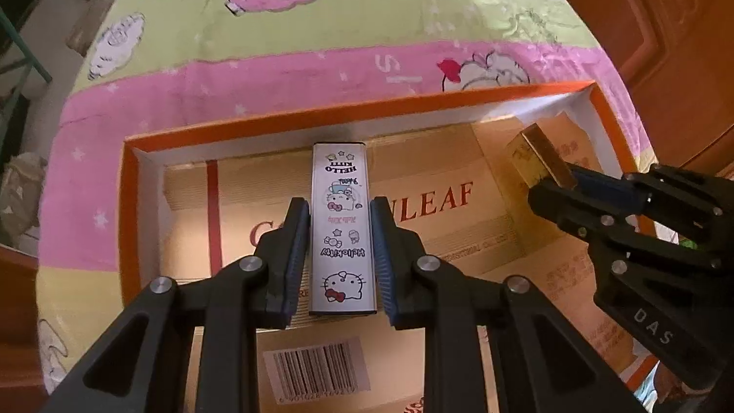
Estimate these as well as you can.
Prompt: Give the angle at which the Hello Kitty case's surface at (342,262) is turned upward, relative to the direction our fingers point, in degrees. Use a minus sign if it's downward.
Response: 45

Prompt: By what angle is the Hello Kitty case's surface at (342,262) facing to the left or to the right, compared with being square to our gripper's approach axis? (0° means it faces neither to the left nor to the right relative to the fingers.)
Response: 4 degrees to the right

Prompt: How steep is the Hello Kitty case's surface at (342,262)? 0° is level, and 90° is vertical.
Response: 1 degree

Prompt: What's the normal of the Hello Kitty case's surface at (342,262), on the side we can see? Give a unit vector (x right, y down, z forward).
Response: [0.14, -0.26, -0.96]

